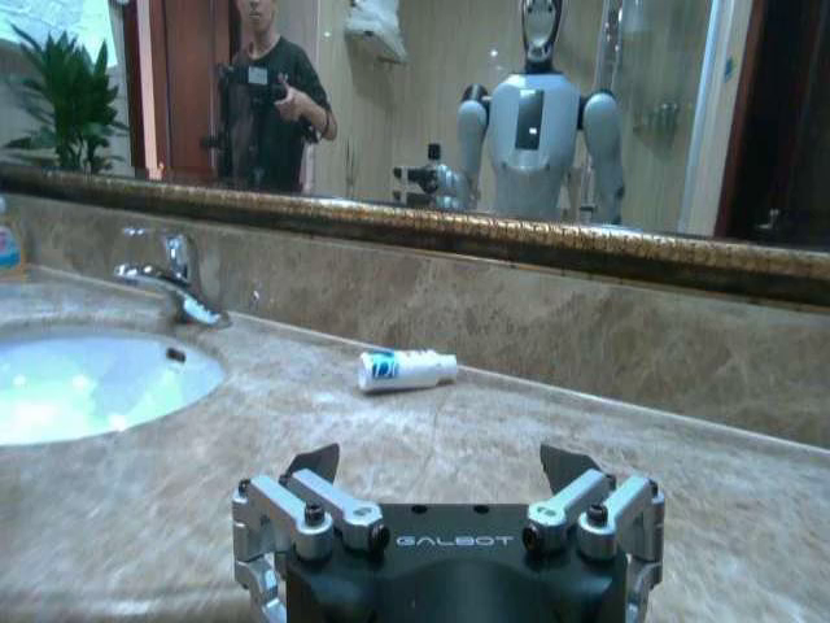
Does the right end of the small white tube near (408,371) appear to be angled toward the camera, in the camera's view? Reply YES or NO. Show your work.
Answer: Ends: right (457,369); left (358,373)
Axis, left to right (right, down, forward): x=0.89, y=0.02, z=0.45
Result: NO
